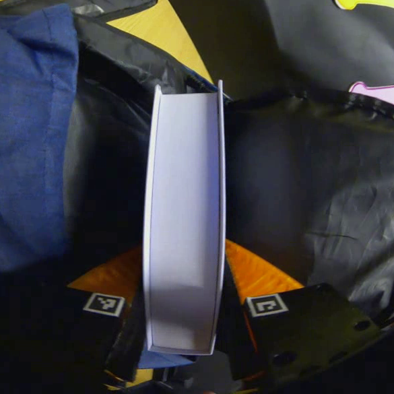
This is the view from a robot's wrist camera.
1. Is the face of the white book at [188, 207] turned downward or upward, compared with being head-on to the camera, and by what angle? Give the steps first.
Normal (right, down, forward): x=0.02, y=-0.10, z=-0.99
Result: up by 3 degrees
